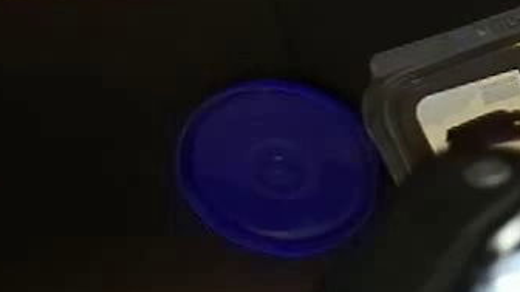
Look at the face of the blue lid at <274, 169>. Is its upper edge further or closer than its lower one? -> closer
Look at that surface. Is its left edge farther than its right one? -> yes
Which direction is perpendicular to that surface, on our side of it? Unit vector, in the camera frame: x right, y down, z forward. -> (-0.35, 0.51, -0.79)
